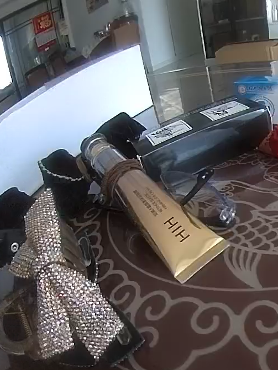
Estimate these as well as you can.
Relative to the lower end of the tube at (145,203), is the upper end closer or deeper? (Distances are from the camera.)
deeper
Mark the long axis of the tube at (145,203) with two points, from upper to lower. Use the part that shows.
(87,137) and (207,267)
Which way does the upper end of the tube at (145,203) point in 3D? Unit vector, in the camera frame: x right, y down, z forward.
(-0.52, -0.53, 0.67)
